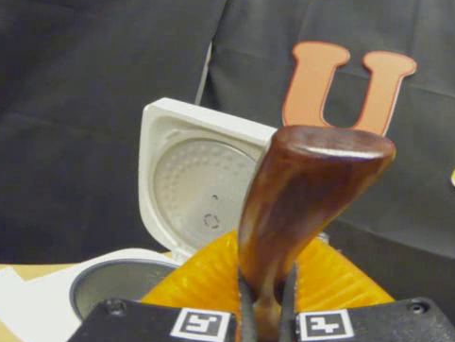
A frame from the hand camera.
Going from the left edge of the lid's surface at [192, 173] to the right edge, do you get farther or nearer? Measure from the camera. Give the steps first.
Normal (right, down, forward): (-0.44, 0.35, -0.83)
Result: nearer

